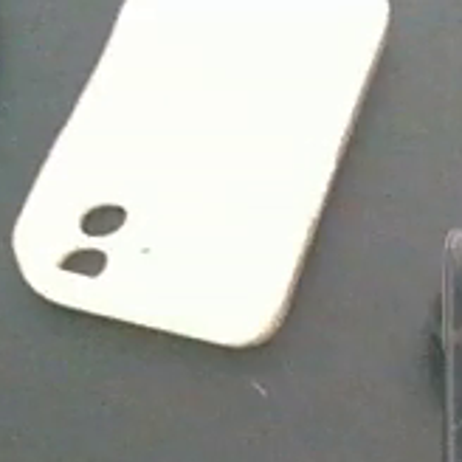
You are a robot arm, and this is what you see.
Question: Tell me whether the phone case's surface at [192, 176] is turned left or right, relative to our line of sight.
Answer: left

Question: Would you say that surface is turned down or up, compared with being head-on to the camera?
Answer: up

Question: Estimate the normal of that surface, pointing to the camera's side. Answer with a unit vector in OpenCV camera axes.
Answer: (-0.10, -0.67, -0.73)

